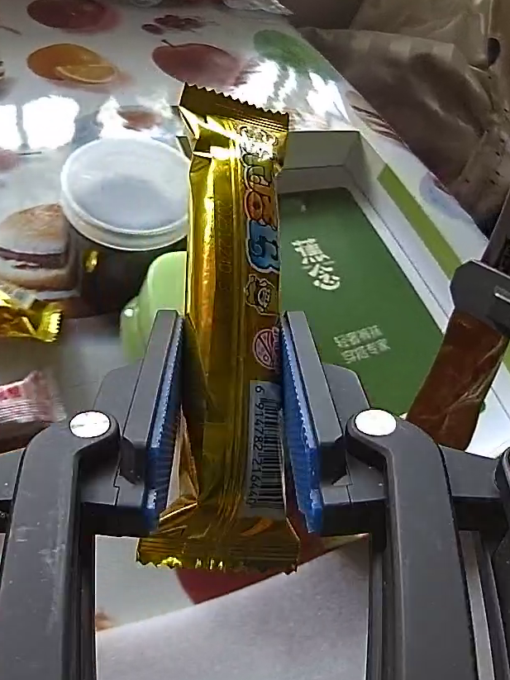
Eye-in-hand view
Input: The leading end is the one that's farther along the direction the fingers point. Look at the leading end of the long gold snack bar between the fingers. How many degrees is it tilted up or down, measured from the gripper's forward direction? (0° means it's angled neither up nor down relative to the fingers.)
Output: up by 43 deg
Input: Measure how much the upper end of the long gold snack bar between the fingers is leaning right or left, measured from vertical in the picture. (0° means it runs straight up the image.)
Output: right by 1 deg
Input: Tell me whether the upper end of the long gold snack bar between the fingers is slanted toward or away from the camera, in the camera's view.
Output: away
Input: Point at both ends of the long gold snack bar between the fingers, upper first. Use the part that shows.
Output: (237, 87) and (228, 570)
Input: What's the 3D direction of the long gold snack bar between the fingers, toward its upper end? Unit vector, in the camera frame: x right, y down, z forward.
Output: [0.00, -0.96, 0.27]
